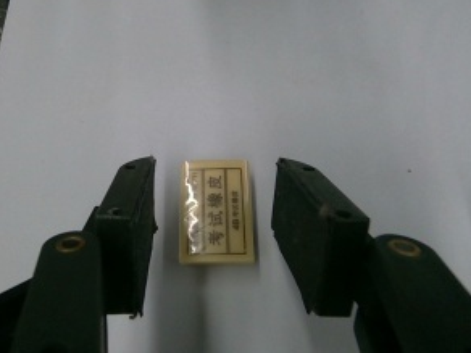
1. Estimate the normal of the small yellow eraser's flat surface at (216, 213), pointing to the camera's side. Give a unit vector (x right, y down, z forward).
[0.03, -0.29, -0.96]
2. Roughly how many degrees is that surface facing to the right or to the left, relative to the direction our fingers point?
9° to the left
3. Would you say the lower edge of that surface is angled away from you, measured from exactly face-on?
no
